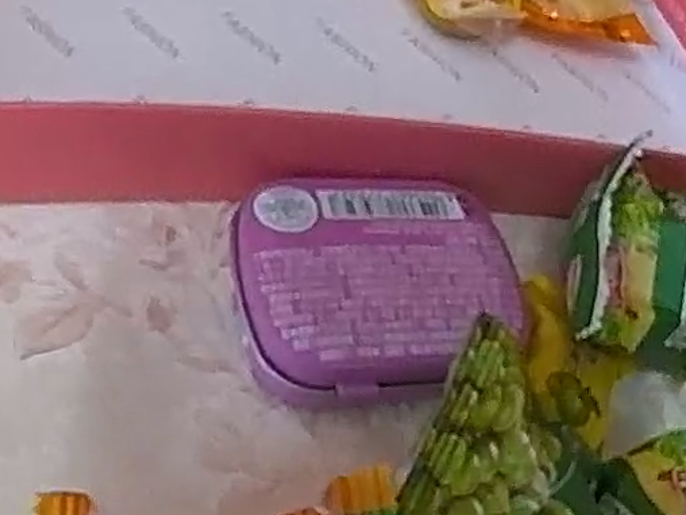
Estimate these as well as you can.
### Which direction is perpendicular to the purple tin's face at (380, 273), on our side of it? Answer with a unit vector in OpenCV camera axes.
x=0.27, y=-0.56, z=-0.78

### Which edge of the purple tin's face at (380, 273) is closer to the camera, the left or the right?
Left.

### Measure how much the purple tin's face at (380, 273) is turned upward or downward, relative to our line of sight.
35 deg up.

